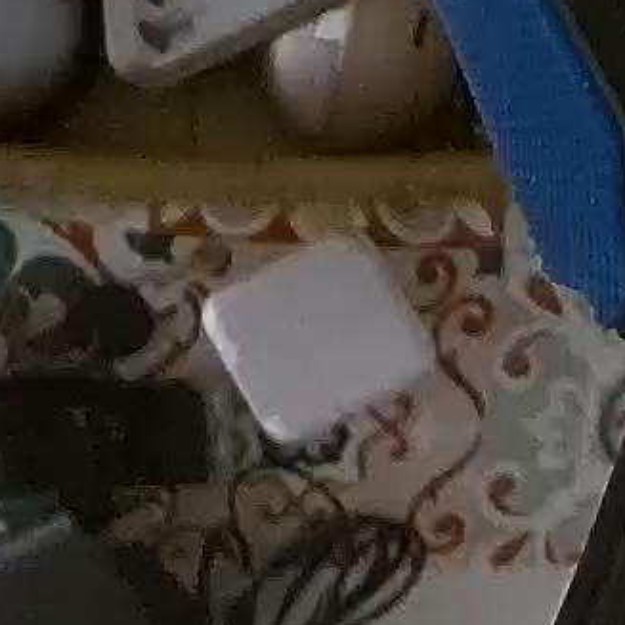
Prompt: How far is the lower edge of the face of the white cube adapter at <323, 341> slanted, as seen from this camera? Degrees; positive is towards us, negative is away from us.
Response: -6

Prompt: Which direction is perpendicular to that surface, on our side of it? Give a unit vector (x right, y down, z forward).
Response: [0.02, 0.07, -1.00]

